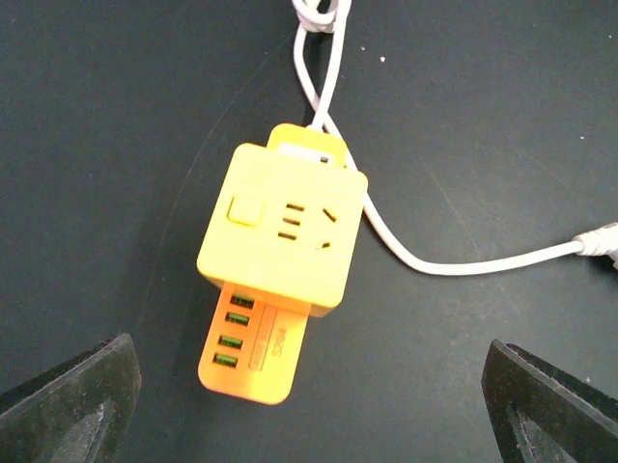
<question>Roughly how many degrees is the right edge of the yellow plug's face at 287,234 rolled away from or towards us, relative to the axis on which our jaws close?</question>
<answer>5° away</answer>
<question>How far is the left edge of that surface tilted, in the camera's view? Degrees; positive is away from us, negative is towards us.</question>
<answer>-1</answer>
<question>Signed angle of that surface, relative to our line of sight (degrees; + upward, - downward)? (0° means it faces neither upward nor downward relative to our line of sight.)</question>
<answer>16</answer>
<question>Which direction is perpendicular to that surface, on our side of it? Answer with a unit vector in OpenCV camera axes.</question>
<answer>[0.07, -0.29, -0.95]</answer>
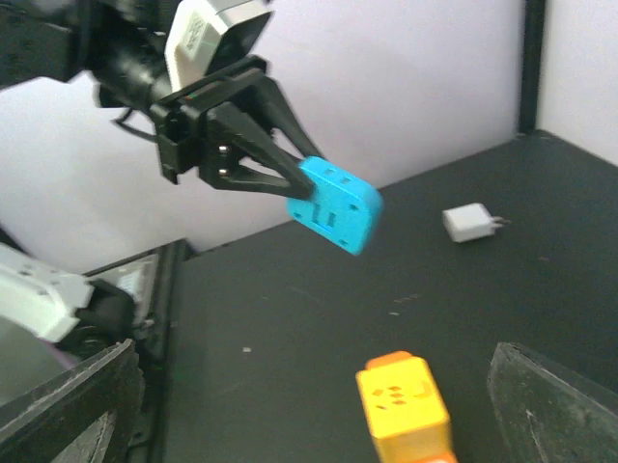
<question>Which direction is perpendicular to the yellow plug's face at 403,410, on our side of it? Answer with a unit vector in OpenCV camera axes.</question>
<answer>[-0.27, -0.75, -0.61]</answer>
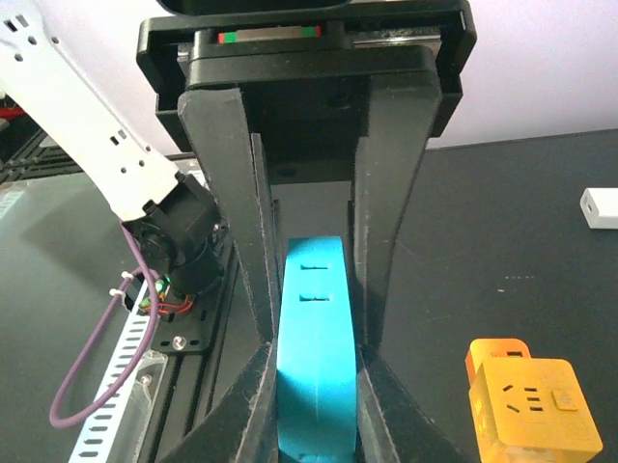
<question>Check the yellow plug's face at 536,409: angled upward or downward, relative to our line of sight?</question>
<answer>up</answer>
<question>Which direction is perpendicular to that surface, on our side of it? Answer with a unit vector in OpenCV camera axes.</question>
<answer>[-0.15, -0.69, -0.71]</answer>
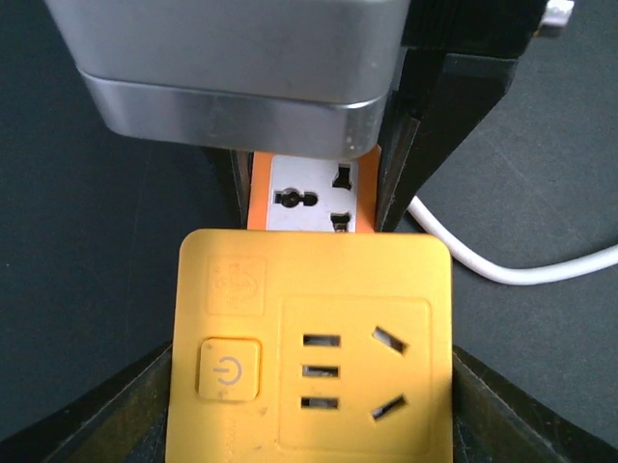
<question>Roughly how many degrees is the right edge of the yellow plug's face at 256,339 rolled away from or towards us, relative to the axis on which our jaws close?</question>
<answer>1° away</answer>
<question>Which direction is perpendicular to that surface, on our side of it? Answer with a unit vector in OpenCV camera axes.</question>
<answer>[0.01, -0.16, -0.99]</answer>
